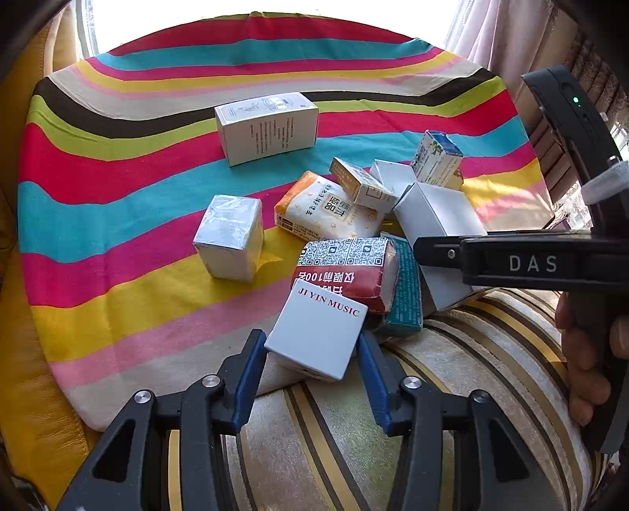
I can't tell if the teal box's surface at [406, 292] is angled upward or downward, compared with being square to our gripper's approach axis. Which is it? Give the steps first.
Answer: Normal (right, down, forward): x=0.19, y=-0.51, z=-0.84
Fingers: x=-0.03, y=-0.20, z=0.98
Result: Upward.
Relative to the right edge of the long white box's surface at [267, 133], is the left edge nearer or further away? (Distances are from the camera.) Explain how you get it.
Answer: Normal (right, down, forward): x=0.45, y=0.78, z=-0.44
Result: Nearer.
